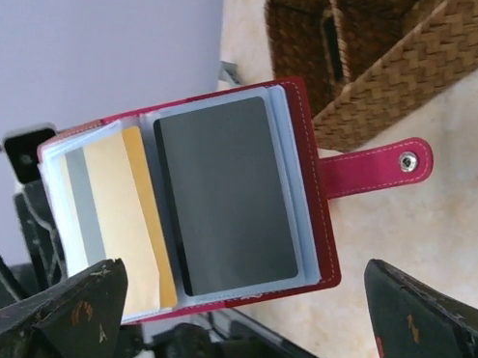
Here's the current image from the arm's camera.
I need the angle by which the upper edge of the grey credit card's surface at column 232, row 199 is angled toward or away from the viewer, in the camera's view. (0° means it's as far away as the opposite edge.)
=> away from the viewer by 3 deg
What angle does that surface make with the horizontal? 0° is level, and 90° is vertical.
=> 61 deg
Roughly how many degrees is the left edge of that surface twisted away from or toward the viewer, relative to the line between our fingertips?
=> away from the viewer by 3 deg
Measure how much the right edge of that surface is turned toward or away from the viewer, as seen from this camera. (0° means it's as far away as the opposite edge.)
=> toward the viewer by 5 deg
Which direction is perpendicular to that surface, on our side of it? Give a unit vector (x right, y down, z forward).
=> x=-0.07, y=-0.11, z=-0.99
